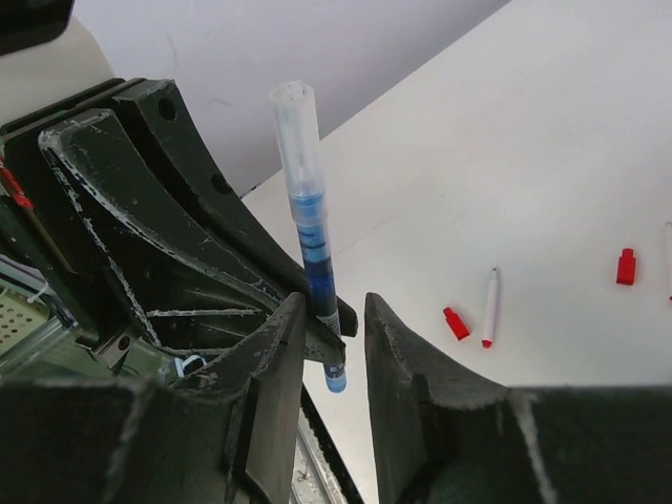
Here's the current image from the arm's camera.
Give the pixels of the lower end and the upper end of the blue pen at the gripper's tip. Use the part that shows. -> (329, 338) and (291, 82)
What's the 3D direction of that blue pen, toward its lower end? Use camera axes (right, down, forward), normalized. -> x=0.08, y=0.74, z=0.67
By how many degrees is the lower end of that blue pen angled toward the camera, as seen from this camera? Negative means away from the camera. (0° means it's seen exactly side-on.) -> -40
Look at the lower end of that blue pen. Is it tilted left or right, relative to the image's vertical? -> Right.
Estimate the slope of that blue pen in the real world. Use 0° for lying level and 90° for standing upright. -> 68°.
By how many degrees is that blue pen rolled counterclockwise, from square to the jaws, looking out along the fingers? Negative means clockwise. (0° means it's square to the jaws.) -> 5
